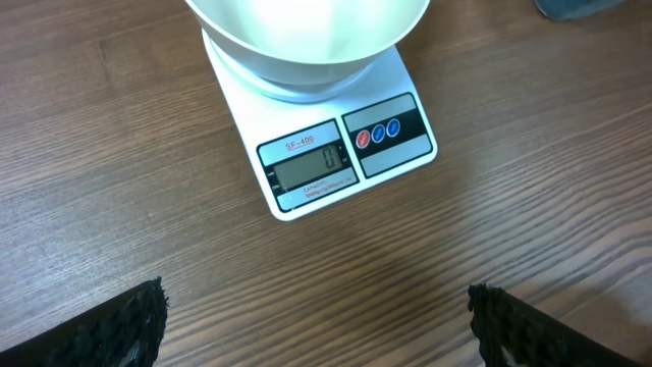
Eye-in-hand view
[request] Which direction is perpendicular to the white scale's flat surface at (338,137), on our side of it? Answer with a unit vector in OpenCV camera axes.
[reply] [0.21, -0.08, -0.97]
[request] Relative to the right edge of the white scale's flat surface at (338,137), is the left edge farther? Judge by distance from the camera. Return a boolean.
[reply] False
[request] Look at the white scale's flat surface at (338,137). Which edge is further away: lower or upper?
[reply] The upper edge
